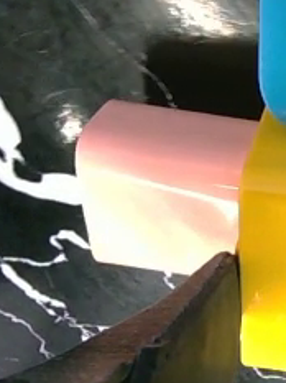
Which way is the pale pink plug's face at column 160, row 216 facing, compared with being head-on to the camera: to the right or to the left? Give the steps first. Normal (right, down, forward): (-0.42, 0.57, -0.71)
Result: To the left.
